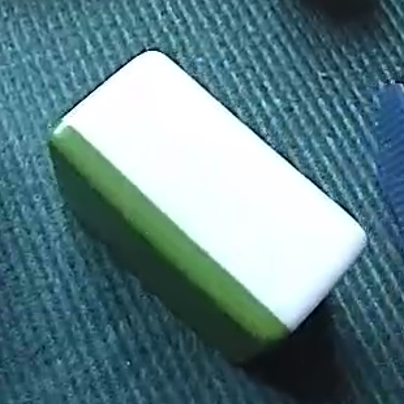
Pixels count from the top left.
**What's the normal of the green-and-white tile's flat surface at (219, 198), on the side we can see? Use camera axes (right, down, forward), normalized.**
x=0.01, y=-0.25, z=-0.97

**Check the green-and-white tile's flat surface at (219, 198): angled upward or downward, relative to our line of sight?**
Up.

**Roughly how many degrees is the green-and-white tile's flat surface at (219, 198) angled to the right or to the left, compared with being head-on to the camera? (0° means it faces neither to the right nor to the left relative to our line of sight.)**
Right by 2°.

